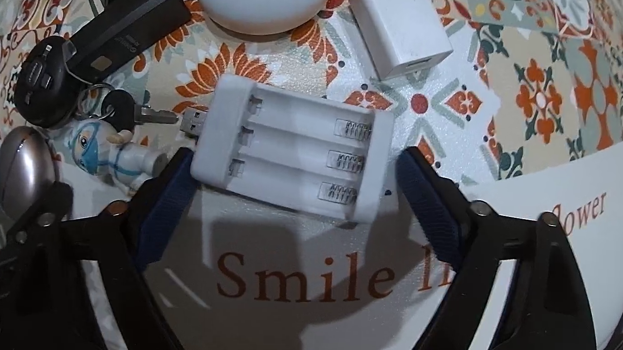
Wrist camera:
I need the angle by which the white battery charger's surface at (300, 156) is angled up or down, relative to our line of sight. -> 5° up
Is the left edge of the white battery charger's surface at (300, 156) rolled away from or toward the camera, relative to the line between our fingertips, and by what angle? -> 1° away
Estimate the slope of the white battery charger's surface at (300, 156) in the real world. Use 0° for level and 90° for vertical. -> 1°
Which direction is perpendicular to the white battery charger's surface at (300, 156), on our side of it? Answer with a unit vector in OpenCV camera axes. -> [0.03, -0.01, -1.00]
